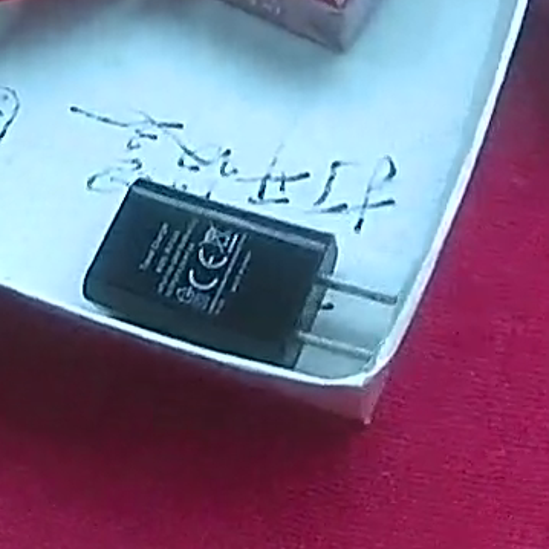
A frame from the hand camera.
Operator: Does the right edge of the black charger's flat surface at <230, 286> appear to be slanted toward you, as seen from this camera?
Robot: Yes.
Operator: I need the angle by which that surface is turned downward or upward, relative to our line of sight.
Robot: 15 deg up.
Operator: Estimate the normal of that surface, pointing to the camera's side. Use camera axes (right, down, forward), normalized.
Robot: [-0.14, -0.26, -0.95]
